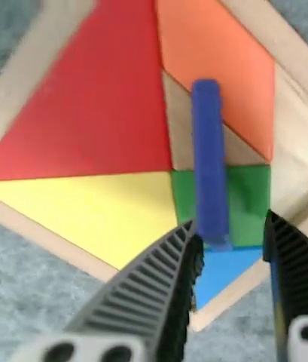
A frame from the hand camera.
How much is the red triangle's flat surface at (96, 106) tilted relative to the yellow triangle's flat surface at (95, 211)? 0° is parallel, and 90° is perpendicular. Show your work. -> Normal (right, down, forward): (-0.18, 0.45, -0.87)
Other normal: (-0.16, 0.46, -0.87)
Result: 1 degree.
